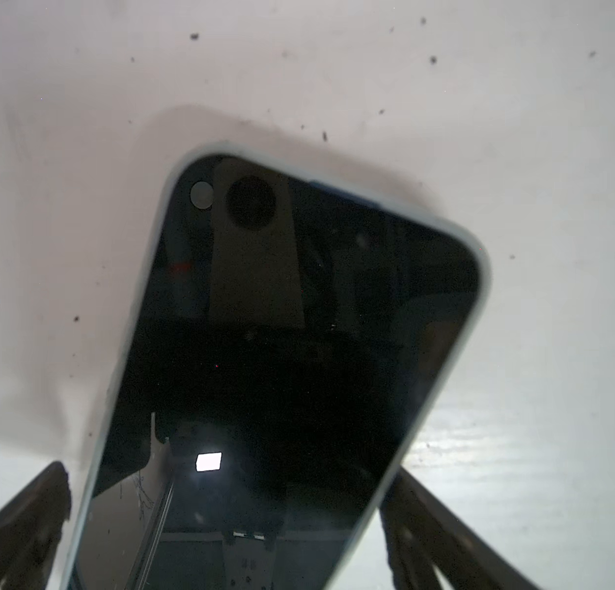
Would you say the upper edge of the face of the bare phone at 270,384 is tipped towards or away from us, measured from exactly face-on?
Towards us.
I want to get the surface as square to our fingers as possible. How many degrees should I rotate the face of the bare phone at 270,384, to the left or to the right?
Turn it to the right by 6°.
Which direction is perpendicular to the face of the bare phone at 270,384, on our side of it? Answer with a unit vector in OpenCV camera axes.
x=0.16, y=0.27, z=-0.95
